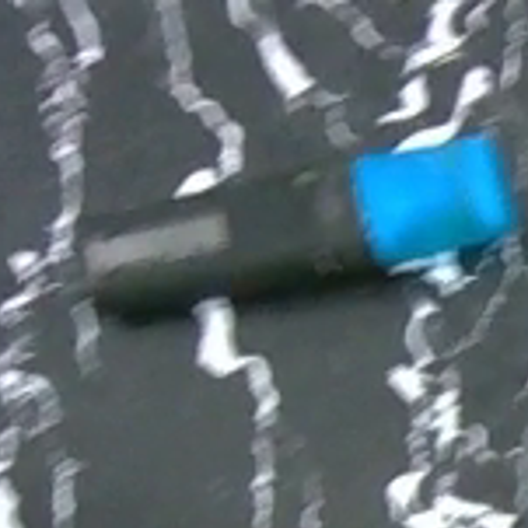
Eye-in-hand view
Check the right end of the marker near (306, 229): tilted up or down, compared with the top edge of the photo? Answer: Up
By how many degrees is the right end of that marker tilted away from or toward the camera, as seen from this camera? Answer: Toward by 19 degrees
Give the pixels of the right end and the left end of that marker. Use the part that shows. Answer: (510, 184) and (83, 277)
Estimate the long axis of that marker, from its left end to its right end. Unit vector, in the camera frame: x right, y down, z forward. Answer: x=0.89, y=-0.29, z=-0.35
